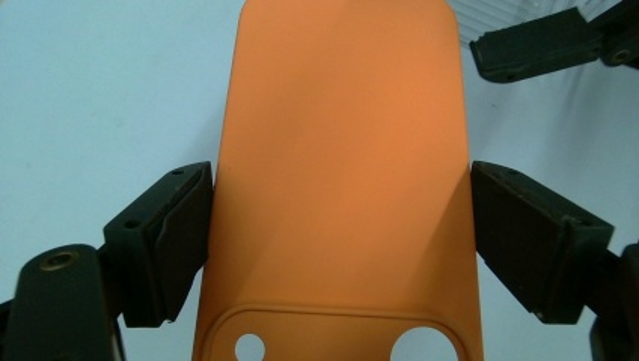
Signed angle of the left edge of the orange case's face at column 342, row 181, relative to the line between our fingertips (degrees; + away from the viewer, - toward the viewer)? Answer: 0
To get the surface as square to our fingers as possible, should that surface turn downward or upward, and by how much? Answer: Turn it 32 deg downward.
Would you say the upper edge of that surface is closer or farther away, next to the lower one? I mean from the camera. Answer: Farther away.
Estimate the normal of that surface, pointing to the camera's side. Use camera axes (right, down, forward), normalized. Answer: (0.00, -0.26, -0.97)
